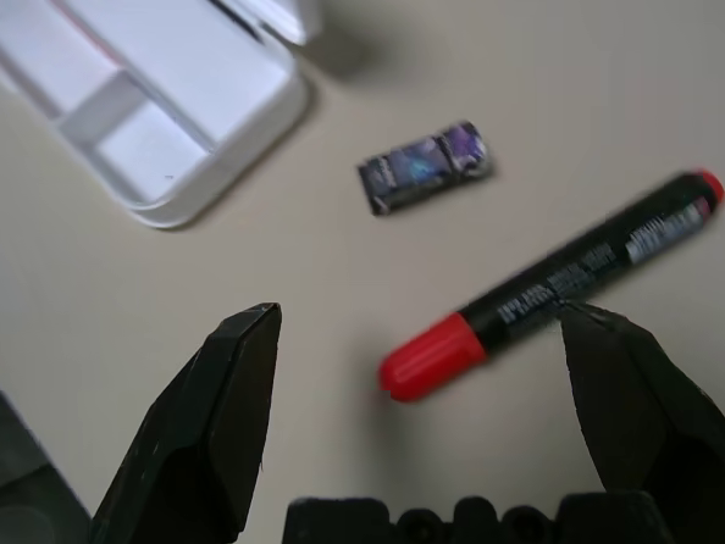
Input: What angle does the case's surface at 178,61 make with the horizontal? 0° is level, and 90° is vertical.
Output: 2 degrees.
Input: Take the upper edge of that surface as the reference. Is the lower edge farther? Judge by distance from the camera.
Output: Nope.
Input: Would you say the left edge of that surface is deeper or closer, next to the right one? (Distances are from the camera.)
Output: Deeper.
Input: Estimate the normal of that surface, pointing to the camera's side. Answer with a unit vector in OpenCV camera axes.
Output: (-0.19, -0.26, -0.95)
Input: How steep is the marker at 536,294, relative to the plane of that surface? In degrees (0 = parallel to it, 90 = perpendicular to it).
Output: 3 degrees.
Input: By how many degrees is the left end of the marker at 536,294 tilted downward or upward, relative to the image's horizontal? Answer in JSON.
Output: {"direction": "down", "degrees": 31}
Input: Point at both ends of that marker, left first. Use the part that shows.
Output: 382,387 and 719,182
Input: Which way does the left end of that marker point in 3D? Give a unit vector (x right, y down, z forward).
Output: (-0.86, 0.51, -0.03)
